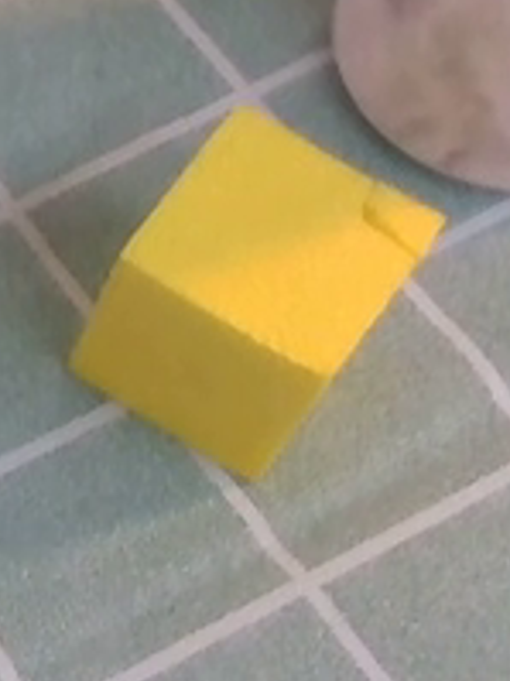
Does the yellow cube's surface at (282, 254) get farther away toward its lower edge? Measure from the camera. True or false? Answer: False.
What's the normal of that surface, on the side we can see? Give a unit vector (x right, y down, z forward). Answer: (0.29, -0.49, -0.82)
